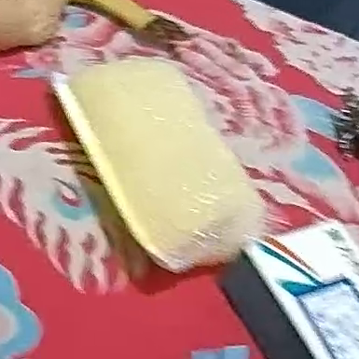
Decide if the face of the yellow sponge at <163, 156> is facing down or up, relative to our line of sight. Up.
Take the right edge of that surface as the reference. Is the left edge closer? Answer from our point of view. Yes.
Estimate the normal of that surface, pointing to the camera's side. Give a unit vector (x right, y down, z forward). [0.29, -0.62, -0.73]
